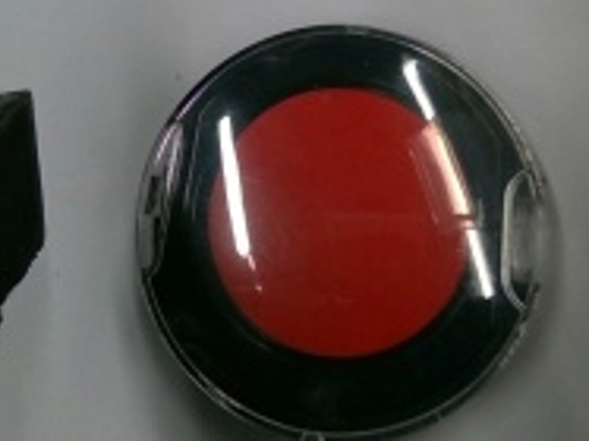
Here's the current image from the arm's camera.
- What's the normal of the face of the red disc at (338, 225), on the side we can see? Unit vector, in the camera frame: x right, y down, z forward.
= [-0.09, -0.08, -0.99]
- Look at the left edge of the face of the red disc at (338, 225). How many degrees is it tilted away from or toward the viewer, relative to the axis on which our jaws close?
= 5 deg away
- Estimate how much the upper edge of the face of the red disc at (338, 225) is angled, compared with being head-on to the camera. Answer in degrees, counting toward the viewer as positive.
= -4
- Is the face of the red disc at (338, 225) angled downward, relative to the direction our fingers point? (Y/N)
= N
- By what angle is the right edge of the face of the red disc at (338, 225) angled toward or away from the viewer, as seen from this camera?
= 2 deg toward
